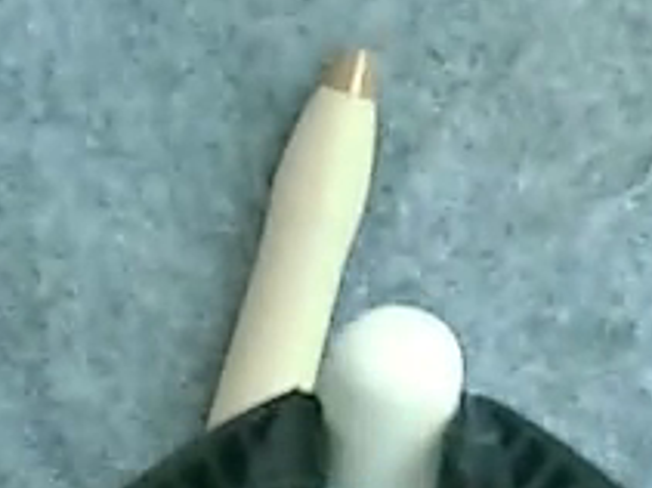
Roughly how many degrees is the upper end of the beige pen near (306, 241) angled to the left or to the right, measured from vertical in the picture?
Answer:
16° to the right
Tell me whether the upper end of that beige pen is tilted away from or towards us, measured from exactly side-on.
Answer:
Towards us
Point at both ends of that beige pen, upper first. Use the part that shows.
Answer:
(361, 50) and (250, 436)
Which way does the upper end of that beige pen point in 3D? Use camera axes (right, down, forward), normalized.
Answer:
[0.27, -0.95, -0.16]
